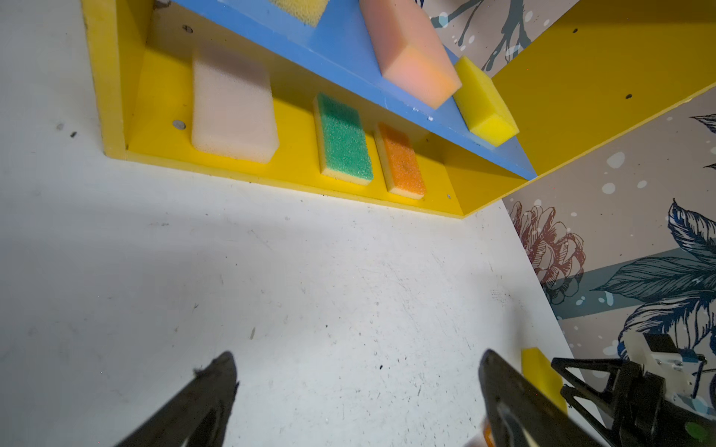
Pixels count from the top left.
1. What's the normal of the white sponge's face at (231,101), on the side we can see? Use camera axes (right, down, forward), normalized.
(0.59, -0.40, -0.71)
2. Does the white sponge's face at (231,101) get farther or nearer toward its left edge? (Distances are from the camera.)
nearer
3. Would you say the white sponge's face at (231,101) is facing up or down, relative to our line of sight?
up
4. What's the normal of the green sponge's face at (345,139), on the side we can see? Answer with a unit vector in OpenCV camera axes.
(0.57, -0.41, -0.71)
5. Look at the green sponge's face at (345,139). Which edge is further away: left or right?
right
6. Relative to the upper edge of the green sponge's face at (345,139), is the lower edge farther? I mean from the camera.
no
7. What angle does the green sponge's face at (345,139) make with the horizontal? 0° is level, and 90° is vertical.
2°
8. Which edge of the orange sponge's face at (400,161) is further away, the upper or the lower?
upper
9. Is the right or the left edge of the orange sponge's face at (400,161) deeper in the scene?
right
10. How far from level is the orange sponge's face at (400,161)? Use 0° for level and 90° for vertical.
1°
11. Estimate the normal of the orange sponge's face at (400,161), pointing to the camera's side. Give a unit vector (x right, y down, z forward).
(0.58, -0.41, -0.70)
